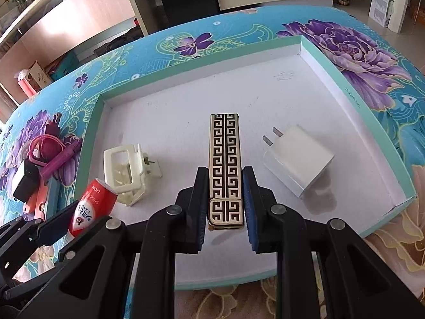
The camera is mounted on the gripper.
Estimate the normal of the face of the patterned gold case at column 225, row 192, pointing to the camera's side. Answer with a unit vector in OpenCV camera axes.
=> [-0.01, -0.56, -0.83]
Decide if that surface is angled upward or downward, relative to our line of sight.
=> Up
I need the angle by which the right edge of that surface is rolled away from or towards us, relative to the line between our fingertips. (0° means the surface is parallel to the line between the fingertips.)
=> 2° away
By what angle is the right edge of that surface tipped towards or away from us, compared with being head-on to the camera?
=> 3° away
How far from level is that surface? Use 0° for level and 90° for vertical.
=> 15°
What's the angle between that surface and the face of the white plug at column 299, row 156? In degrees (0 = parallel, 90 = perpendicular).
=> 17°
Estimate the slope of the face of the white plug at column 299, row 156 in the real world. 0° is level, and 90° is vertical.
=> 2°
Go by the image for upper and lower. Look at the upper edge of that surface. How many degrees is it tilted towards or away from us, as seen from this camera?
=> 26° away
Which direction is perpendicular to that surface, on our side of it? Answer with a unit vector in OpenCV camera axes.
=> [-0.26, -0.42, -0.87]
